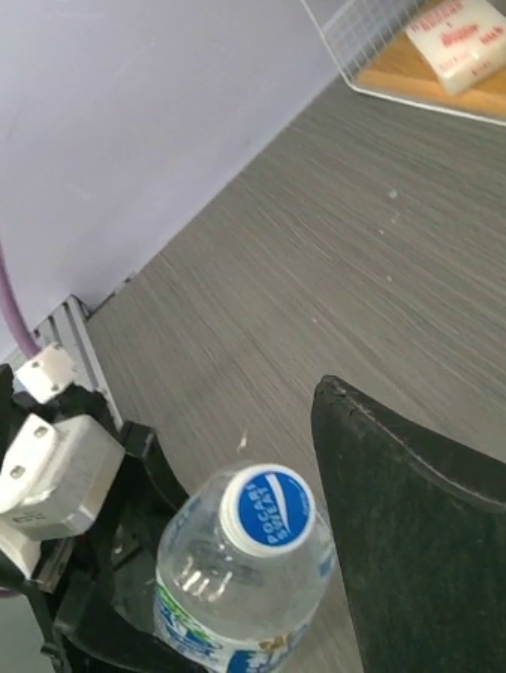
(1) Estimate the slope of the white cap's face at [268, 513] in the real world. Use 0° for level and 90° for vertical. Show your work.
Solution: Normal (right, down, forward): (0.26, -0.21, -0.94)
Up: (-0.53, -0.48, -0.70)
Result: 52°
